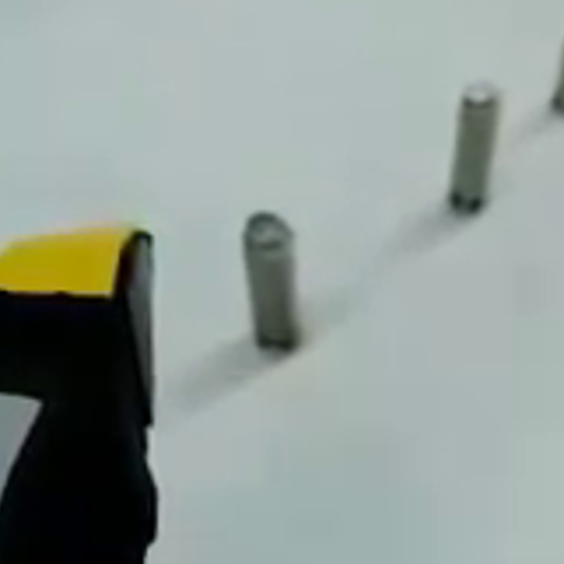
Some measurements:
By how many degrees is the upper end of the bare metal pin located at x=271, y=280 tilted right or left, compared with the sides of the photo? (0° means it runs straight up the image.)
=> Left by 5°
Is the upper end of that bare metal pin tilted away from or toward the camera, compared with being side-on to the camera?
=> Toward
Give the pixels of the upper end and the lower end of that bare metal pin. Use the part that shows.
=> x=265, y=211 and x=278, y=349
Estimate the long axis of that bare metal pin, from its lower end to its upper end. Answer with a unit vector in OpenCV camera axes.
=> [-0.03, -0.64, -0.77]
